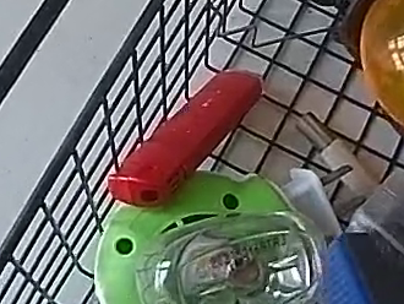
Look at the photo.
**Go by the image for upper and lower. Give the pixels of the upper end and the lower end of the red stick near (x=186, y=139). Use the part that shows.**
(x=252, y=71) and (x=120, y=206)

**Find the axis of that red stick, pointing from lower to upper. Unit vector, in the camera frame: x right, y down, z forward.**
[0.51, -0.55, 0.66]

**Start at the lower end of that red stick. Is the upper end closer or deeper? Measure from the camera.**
Deeper

